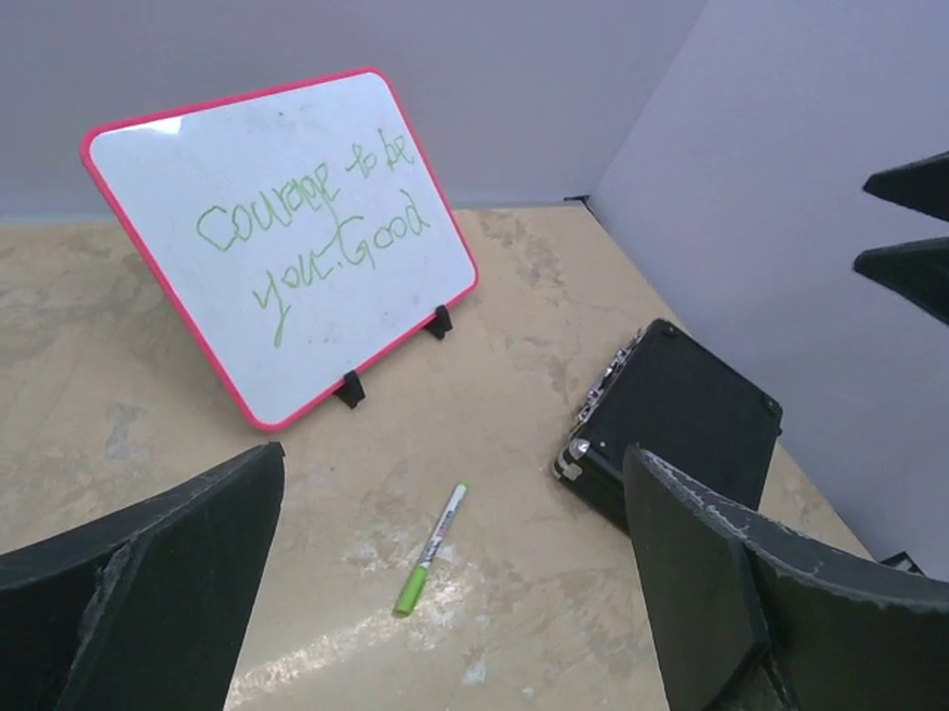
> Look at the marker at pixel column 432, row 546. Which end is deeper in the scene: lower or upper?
Upper.
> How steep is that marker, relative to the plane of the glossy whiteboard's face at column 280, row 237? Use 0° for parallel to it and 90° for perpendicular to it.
10°.
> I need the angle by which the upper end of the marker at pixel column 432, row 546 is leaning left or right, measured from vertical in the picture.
Right by 26°.
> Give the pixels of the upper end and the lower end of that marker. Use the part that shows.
column 463, row 483 and column 399, row 614
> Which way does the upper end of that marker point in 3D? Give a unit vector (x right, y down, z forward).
x=0.35, y=-0.59, z=0.73
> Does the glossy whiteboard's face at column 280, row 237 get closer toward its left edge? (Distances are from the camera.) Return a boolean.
True
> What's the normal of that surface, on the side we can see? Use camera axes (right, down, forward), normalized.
x=0.71, y=-0.14, z=-0.69
